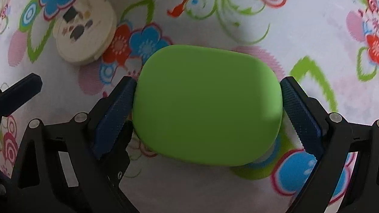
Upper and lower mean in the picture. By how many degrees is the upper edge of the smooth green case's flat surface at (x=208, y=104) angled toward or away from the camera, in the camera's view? away from the camera by 6 degrees
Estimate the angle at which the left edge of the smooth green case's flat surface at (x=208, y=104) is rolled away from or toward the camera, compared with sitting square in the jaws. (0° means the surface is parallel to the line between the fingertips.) toward the camera by 1 degree
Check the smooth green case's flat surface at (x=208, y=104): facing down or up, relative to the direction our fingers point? up
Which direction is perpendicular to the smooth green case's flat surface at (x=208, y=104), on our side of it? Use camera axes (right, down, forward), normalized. (-0.08, -0.09, -0.99)
